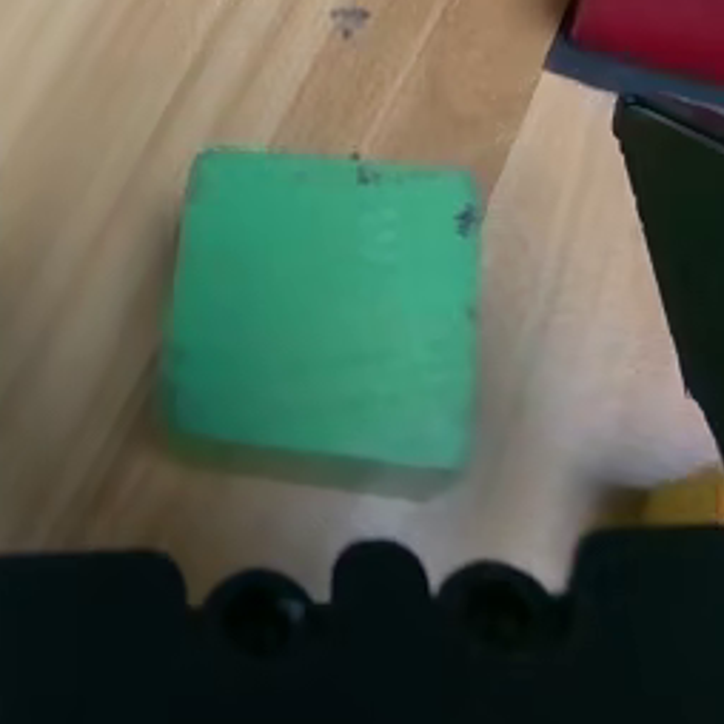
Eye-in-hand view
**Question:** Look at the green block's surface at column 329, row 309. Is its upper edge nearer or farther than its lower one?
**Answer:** farther

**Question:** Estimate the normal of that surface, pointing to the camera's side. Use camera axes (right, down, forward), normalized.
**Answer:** (0.03, -0.11, -0.99)

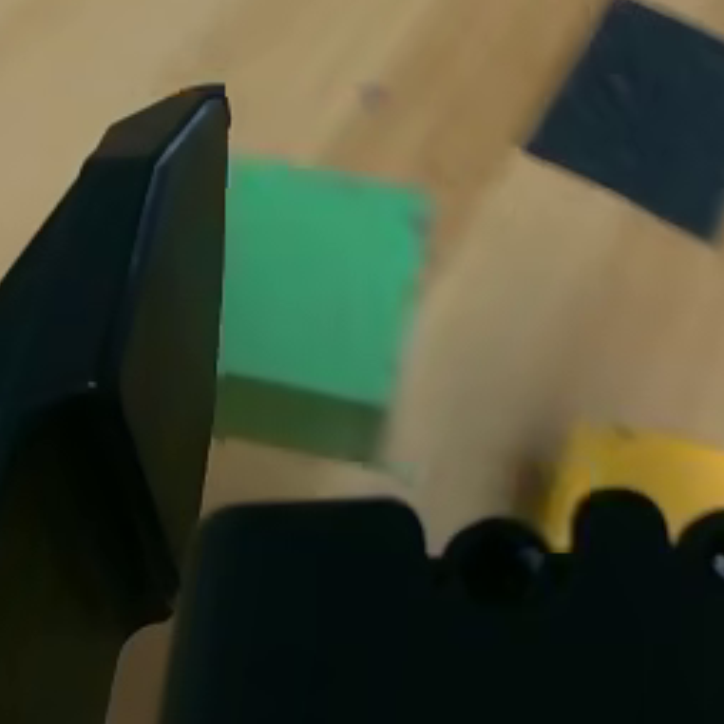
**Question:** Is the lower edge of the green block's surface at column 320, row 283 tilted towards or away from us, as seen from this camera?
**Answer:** towards

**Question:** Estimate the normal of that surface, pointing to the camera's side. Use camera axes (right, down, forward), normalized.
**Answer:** (-0.01, -0.28, -0.96)

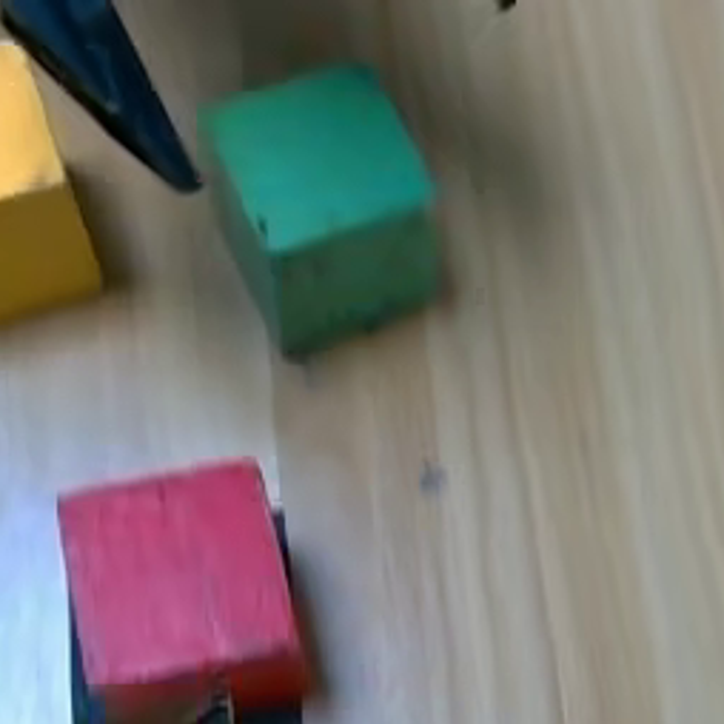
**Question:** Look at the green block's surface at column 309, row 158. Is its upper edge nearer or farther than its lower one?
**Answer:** farther

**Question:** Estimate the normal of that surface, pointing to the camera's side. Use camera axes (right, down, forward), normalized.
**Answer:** (0.02, -0.55, -0.84)

